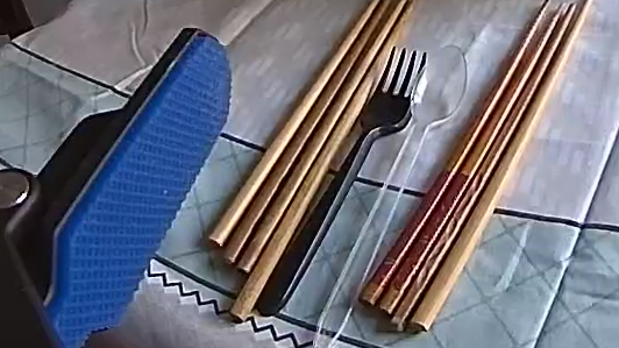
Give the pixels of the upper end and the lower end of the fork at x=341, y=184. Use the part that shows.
x=421, y=50 and x=261, y=315
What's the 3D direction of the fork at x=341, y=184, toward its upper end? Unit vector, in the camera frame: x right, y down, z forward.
[0.48, -0.75, 0.46]
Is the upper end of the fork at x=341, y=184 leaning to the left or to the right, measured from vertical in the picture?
Right.
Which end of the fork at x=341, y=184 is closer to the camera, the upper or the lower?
Lower.
